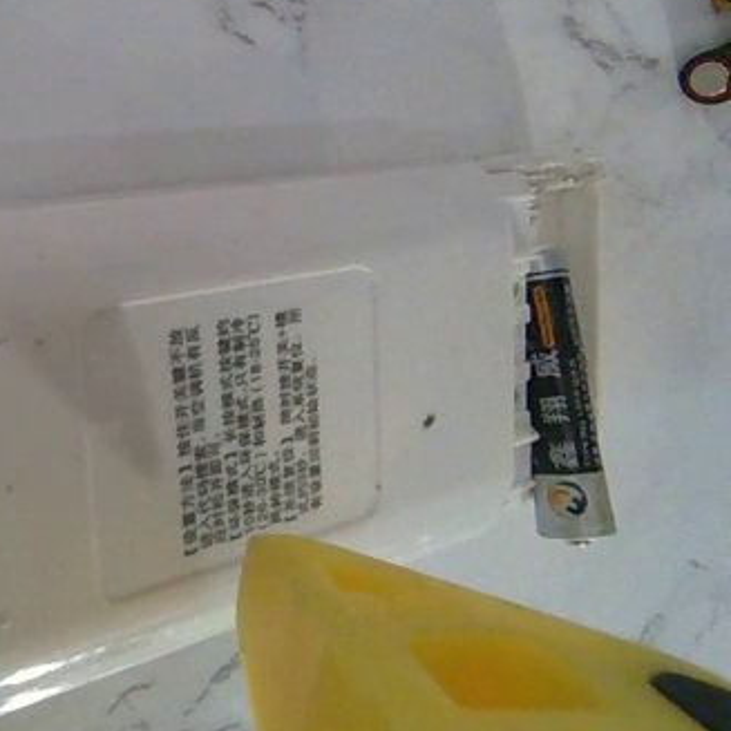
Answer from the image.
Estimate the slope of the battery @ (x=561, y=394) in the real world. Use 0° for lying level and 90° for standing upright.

3°

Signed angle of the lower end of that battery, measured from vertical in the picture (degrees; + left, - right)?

-6

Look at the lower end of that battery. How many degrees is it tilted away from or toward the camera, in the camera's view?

away by 17°

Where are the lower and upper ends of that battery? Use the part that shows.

(x=576, y=544) and (x=545, y=251)

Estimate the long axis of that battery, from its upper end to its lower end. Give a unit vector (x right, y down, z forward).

(0.11, 0.96, 0.24)

